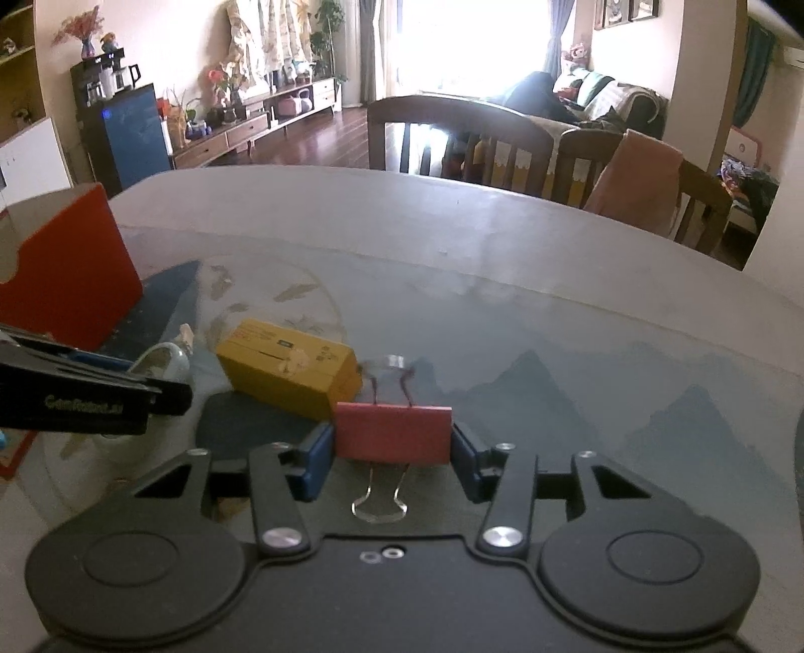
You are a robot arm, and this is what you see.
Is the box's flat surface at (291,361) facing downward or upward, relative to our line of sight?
up
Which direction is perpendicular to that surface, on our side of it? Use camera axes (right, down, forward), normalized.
[-0.01, -0.71, -0.70]
